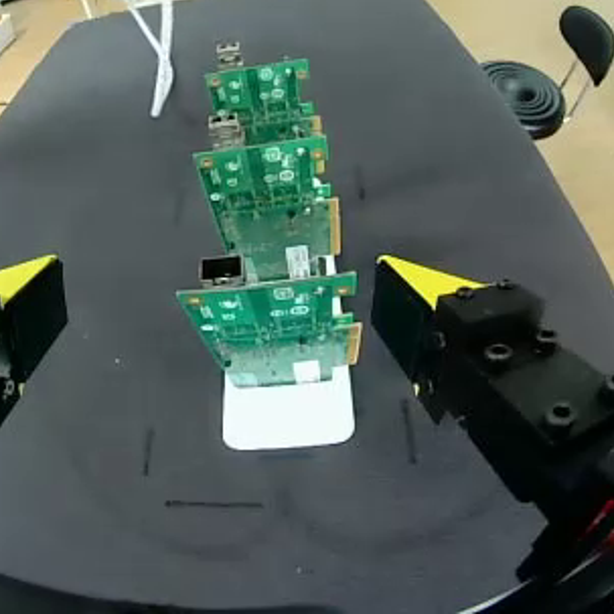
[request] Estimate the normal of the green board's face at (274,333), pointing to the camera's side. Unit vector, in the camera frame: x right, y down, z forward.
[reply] (0.10, 0.88, -0.46)
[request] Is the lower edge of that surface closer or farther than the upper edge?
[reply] farther
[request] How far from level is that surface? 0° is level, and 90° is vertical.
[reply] 90 degrees
